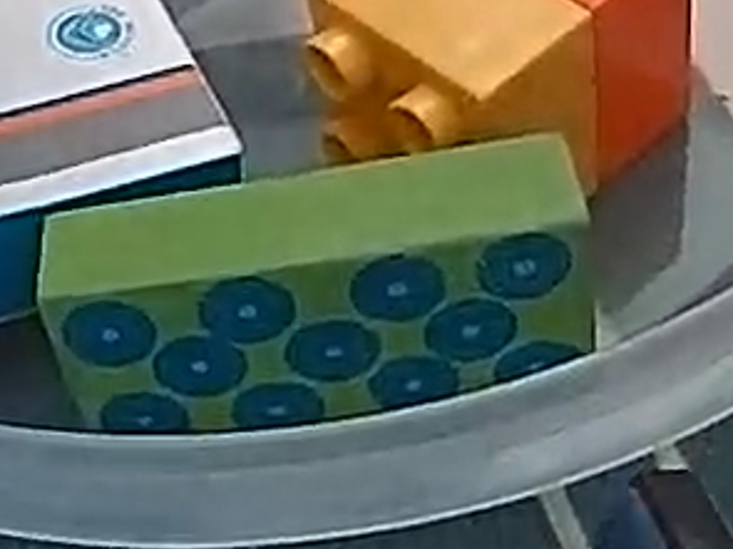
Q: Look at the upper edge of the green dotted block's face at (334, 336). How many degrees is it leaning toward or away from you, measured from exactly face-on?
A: 44 deg toward
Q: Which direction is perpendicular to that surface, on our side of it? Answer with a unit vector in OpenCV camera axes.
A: [0.09, 0.66, -0.74]
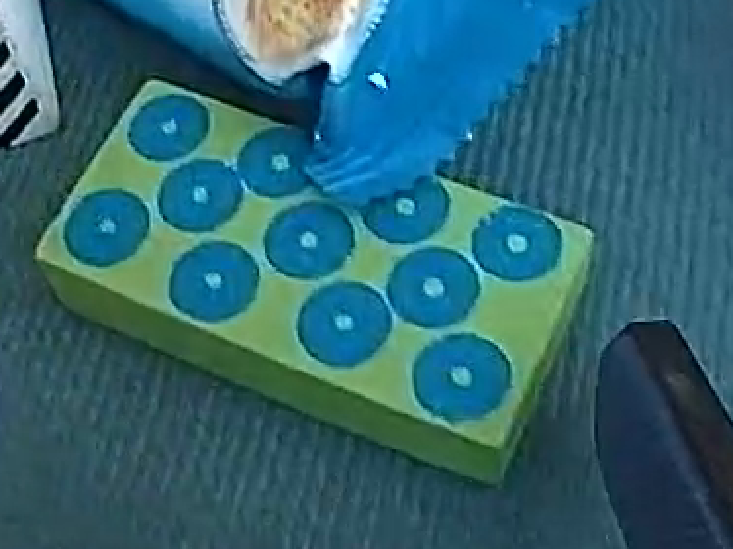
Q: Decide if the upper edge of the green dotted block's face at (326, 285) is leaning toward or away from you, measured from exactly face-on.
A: away
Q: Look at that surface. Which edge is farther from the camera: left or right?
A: left
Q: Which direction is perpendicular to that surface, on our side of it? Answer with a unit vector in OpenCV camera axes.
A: [-0.10, -0.44, -0.89]
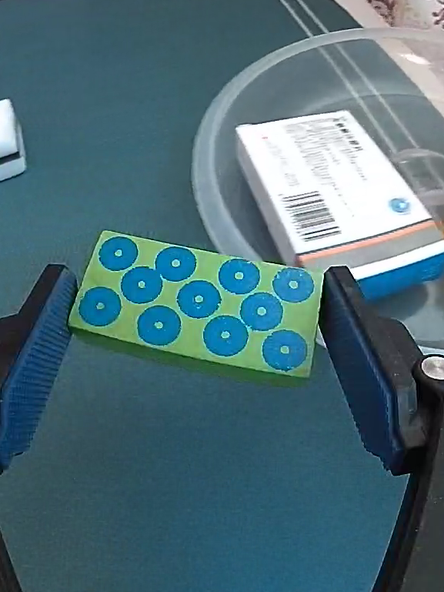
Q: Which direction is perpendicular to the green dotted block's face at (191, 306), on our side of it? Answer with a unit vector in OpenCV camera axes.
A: [0.01, -0.32, -0.95]
